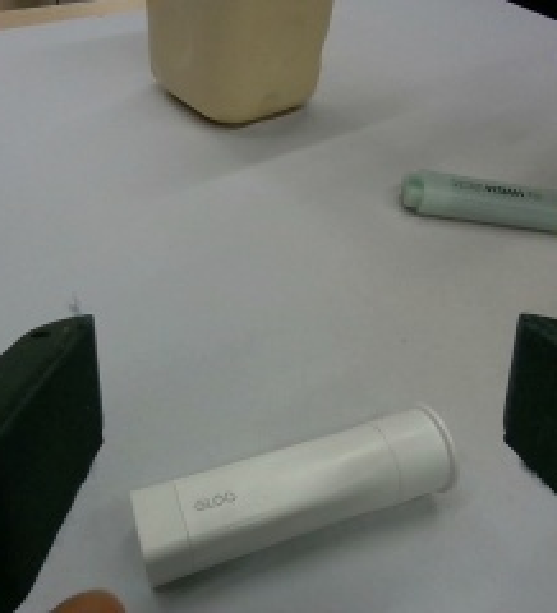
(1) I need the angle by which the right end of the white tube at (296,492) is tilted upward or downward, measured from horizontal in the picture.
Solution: Up by 18°
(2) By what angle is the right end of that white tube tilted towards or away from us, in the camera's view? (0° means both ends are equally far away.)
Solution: Away by 16°
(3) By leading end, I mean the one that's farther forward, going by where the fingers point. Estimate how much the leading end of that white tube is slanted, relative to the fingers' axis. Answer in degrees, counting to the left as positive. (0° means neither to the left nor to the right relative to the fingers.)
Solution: -71
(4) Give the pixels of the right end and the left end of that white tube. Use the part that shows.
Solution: (451,441) and (138,544)
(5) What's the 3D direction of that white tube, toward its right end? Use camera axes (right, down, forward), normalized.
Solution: x=0.93, y=-0.21, z=0.30
